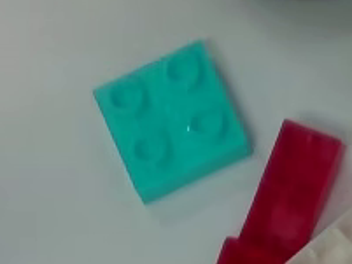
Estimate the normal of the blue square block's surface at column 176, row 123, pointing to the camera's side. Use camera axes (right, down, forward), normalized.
(-0.13, -0.31, -0.94)
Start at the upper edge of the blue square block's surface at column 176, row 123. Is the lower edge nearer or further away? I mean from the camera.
Nearer.
